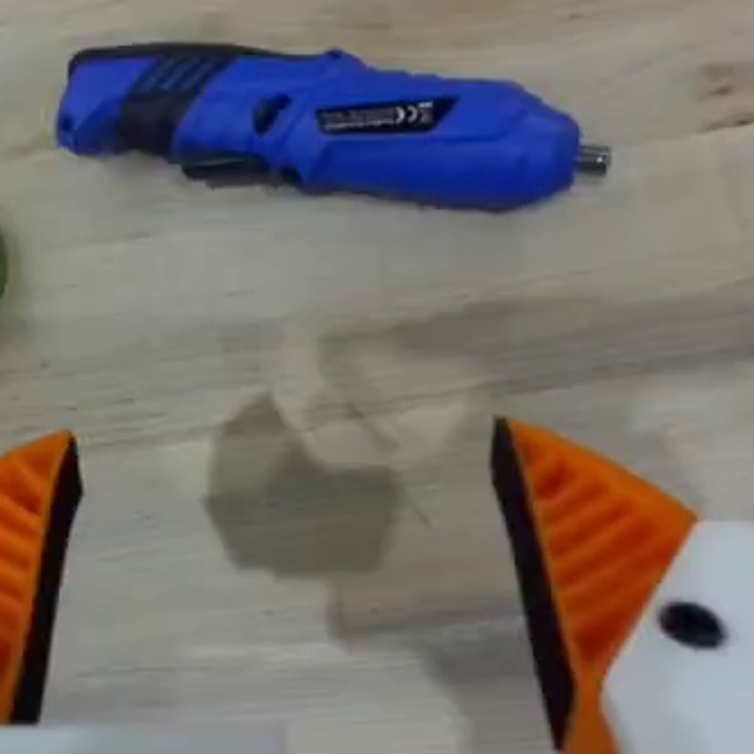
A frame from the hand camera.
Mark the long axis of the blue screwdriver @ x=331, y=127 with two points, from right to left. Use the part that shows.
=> x=608, y=169 and x=59, y=85
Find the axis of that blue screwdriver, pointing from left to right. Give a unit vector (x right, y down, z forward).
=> (0.97, 0.21, -0.09)
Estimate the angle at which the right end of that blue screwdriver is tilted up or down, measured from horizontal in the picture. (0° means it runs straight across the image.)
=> 9 degrees down
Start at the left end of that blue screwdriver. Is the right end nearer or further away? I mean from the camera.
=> nearer
